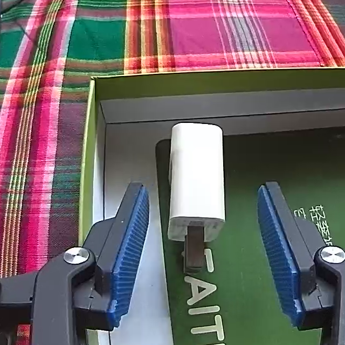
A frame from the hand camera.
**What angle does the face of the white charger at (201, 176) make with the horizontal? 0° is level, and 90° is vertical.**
5°

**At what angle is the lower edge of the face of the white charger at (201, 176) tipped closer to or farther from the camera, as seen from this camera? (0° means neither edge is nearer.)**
closer by 25°

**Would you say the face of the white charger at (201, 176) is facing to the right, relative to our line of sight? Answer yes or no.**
yes

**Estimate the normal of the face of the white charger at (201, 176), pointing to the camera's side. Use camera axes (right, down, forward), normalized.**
x=0.10, y=-0.43, z=-0.90

